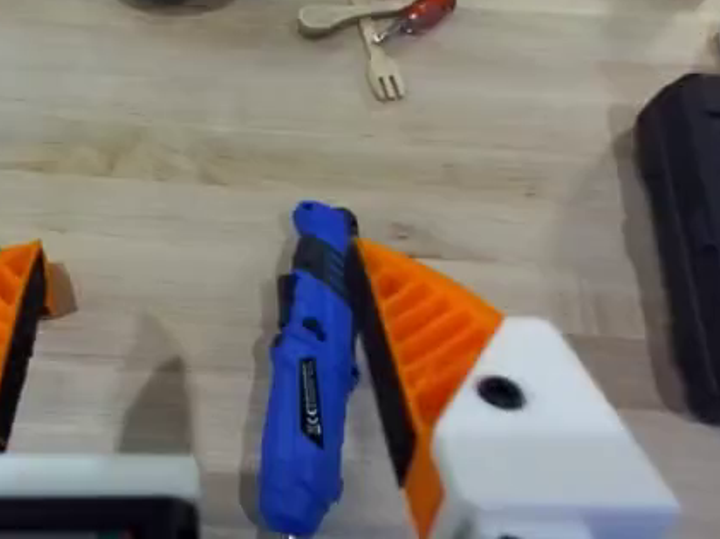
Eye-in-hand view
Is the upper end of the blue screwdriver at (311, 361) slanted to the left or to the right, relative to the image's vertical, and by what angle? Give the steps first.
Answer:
Ends: upper (326, 203); lower (294, 535)
Result: 5° to the right
